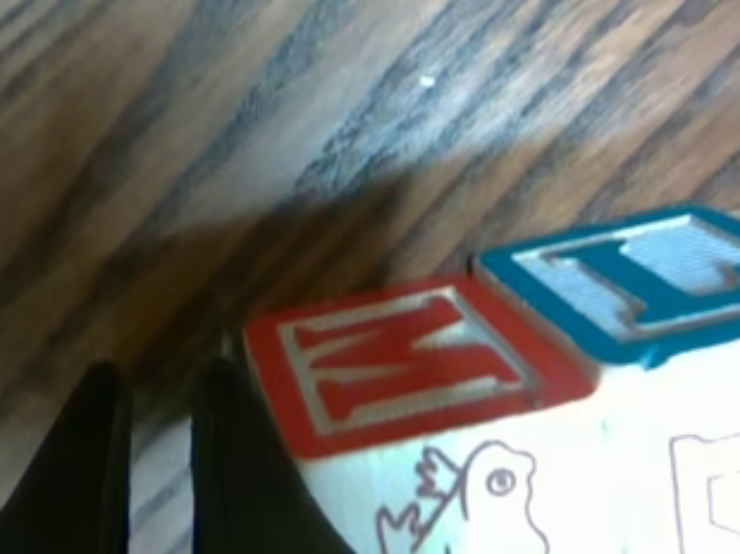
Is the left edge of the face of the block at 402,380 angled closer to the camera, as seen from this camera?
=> nope
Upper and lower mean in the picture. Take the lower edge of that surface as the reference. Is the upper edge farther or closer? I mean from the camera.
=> farther
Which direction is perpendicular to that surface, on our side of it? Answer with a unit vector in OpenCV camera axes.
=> [-0.13, -0.89, -0.44]
